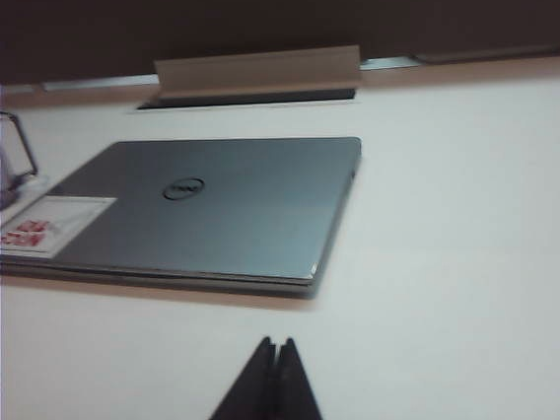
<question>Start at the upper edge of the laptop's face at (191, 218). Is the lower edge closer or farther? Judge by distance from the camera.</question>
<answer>Closer</answer>
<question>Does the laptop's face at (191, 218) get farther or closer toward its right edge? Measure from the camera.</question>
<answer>Closer</answer>
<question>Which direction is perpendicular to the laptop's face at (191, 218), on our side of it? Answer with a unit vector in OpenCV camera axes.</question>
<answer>(-0.18, -0.82, -0.55)</answer>
